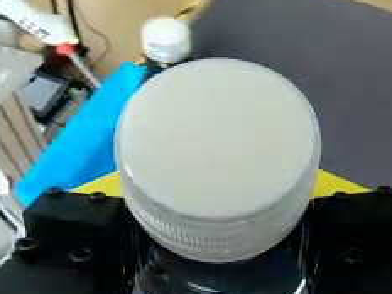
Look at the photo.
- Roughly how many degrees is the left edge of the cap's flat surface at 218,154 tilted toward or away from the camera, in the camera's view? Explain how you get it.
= Normal (right, down, forward): x=-0.09, y=-0.42, z=-0.90
Result: 2° away from the camera
